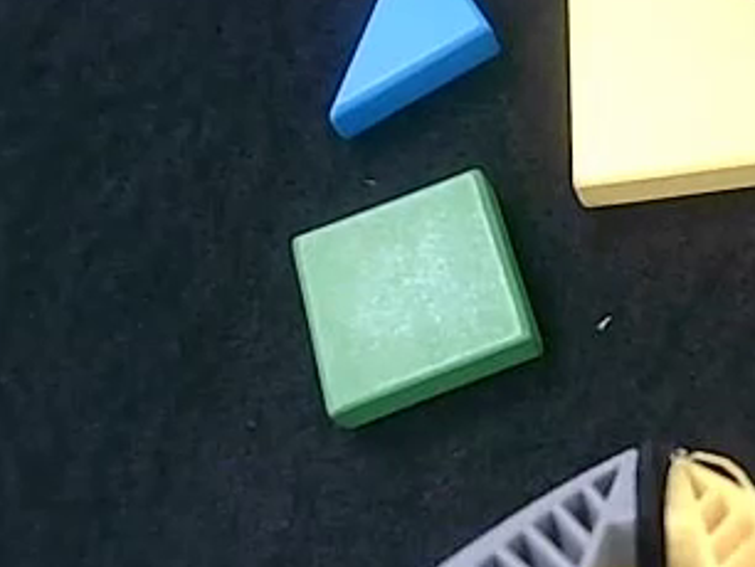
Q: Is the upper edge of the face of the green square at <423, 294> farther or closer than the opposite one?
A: farther
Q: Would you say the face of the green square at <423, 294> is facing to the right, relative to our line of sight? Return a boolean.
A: false
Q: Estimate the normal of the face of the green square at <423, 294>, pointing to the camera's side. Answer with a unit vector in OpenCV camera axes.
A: x=-0.38, y=-0.42, z=-0.82
